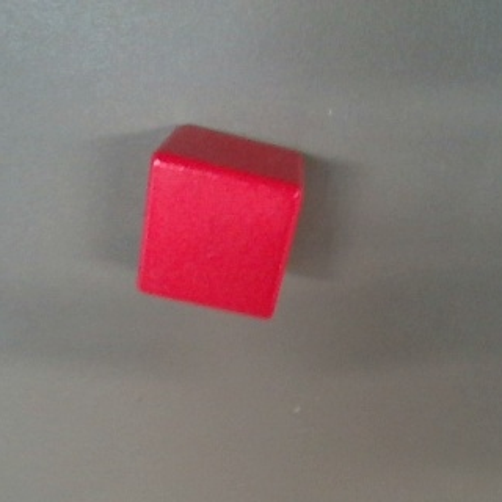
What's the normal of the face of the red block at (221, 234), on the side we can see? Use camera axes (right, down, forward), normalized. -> [-0.07, 0.32, -0.95]
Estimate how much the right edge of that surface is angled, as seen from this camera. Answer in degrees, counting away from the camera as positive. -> -7
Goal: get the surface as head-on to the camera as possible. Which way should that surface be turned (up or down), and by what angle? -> Turn it 17° up
